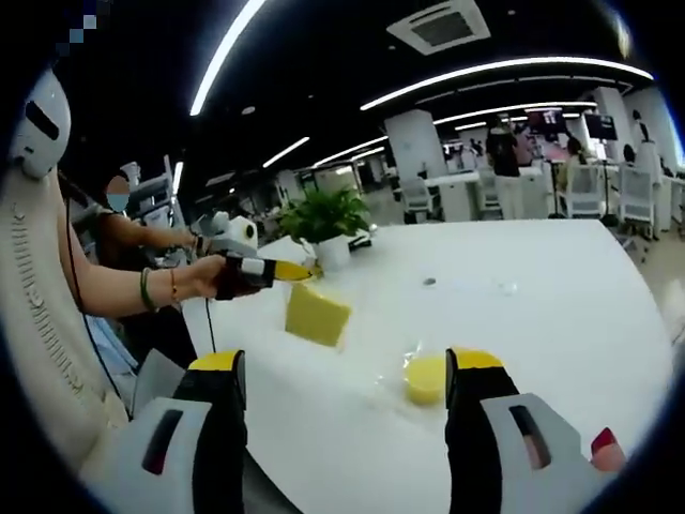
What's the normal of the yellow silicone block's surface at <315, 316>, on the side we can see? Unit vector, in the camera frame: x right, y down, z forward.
x=-0.18, y=-0.03, z=-0.98

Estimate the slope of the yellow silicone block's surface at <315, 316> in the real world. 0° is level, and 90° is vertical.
68 degrees

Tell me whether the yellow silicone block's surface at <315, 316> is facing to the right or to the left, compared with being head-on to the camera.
left

